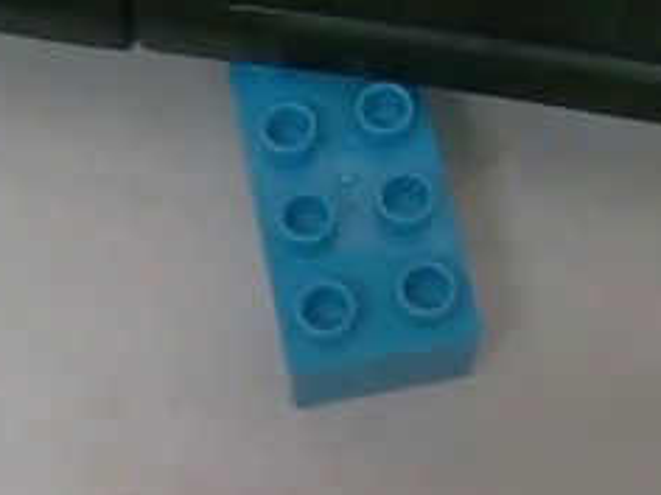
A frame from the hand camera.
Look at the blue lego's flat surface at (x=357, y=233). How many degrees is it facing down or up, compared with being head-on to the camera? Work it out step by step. Normal (right, down, forward): (-0.01, -0.38, -0.93)
Result: 23 deg up
